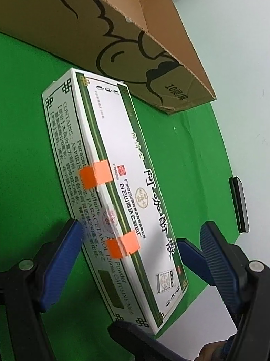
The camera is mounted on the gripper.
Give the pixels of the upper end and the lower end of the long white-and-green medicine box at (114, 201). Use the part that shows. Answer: (82, 65) and (155, 333)
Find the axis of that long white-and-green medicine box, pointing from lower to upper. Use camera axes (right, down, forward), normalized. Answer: [-0.26, -0.96, 0.04]
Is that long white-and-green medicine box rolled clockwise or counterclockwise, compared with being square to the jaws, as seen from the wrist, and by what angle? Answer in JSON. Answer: {"direction": "counterclockwise", "degrees": 17}
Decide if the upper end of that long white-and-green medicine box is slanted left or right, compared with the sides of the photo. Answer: Left.
